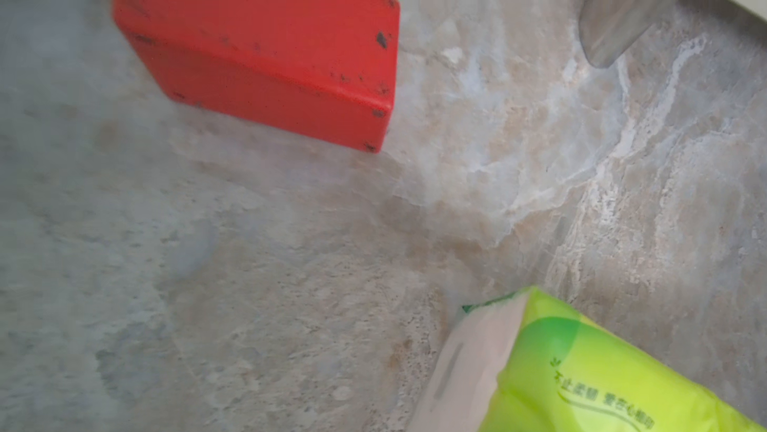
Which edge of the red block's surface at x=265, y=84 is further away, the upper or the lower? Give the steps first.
Normal (right, down, forward): x=-0.10, y=0.91, z=-0.39
Result: The lower edge.

